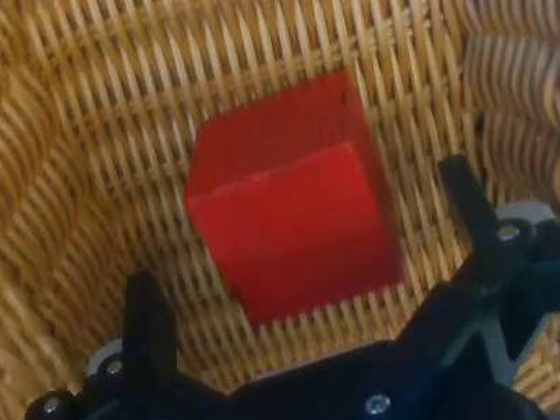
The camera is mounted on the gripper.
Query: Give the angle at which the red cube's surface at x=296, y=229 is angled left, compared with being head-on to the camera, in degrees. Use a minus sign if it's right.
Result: 2
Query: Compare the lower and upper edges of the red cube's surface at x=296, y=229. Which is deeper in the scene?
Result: lower
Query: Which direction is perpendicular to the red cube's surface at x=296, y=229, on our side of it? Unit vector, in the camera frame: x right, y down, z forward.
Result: (-0.04, 0.57, -0.82)
